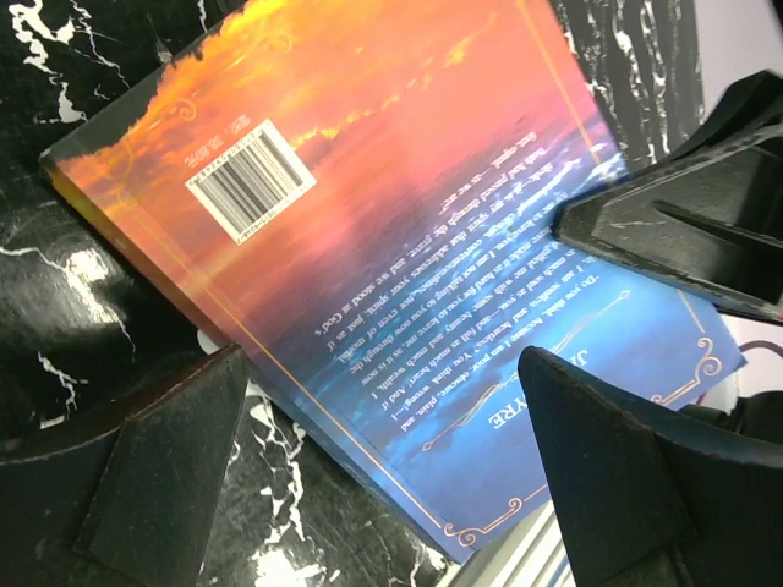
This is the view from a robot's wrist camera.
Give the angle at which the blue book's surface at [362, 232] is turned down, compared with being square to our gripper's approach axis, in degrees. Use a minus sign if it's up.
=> -35
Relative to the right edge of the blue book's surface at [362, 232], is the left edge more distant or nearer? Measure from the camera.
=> nearer
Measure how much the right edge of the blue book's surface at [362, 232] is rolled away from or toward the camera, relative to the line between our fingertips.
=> 13 deg away
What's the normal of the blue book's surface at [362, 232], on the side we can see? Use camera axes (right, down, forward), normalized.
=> (0.22, 0.23, -0.95)
